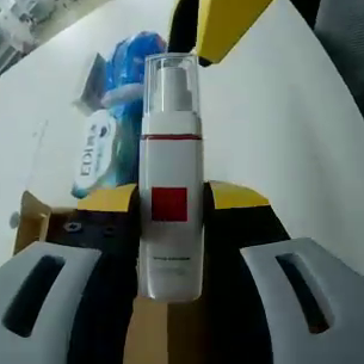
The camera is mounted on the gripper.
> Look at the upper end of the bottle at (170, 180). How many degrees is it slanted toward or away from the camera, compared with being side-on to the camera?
0°
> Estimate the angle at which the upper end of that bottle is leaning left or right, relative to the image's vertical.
1° right
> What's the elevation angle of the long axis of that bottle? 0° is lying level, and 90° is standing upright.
18°
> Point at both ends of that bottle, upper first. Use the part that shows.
(171, 54) and (168, 302)
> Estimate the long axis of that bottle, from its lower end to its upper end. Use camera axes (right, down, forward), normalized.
[0.00, -1.00, -0.01]
